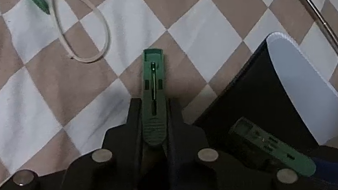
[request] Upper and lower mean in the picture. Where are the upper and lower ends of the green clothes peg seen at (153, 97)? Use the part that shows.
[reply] (152, 48) and (154, 147)
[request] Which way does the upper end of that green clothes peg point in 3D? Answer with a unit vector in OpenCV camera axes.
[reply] (-0.04, -0.92, 0.40)
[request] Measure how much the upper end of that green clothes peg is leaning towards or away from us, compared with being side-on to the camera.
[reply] 24° away
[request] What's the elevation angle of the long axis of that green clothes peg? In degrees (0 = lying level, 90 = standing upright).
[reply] 15°
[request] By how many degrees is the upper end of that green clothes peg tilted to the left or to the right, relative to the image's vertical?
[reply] 1° left
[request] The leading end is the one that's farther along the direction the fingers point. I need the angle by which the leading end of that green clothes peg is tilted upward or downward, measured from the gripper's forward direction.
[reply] 39° up
